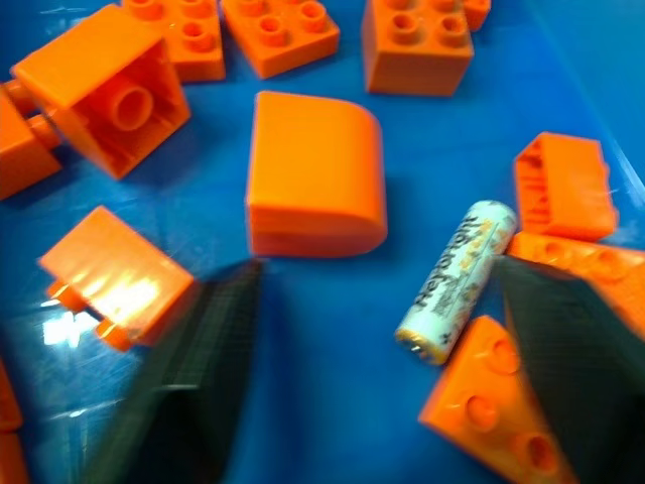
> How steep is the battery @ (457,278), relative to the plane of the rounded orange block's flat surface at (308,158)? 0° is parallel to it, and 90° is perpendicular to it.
1 degree
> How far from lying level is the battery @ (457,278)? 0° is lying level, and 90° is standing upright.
2 degrees
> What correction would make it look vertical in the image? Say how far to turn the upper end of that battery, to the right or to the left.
turn it to the left by 27 degrees
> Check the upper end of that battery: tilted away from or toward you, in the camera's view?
away from me
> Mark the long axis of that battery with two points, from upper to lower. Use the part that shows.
(496,200) and (418,354)
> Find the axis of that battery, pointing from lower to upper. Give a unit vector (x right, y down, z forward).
(0.53, -0.75, 0.38)
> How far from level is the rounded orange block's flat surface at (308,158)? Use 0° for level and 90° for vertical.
2 degrees
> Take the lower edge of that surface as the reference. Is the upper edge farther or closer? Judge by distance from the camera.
farther
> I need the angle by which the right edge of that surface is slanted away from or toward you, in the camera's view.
away from me by 8 degrees
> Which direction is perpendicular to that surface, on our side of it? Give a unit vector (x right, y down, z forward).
(0.15, -0.38, -0.91)
